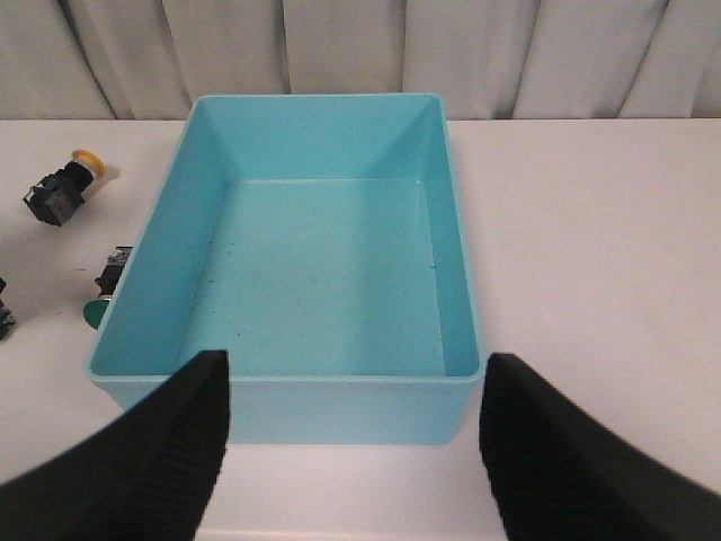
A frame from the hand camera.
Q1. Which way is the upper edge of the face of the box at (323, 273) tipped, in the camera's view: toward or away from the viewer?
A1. Away.

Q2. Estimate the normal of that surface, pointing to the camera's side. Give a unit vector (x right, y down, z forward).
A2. x=-0.01, y=-0.66, z=-0.75

